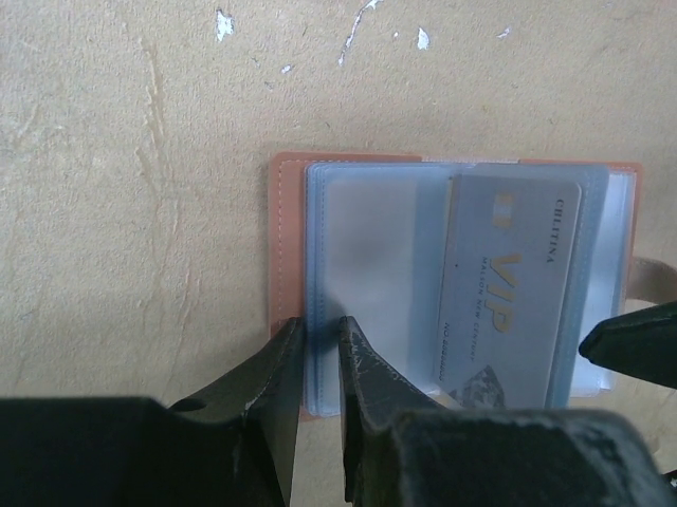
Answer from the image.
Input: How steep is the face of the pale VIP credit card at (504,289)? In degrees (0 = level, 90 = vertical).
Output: 86°
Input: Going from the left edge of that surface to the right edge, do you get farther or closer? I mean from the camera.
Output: closer
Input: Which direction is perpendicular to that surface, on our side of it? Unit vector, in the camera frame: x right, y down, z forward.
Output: (-0.92, 0.07, -0.38)
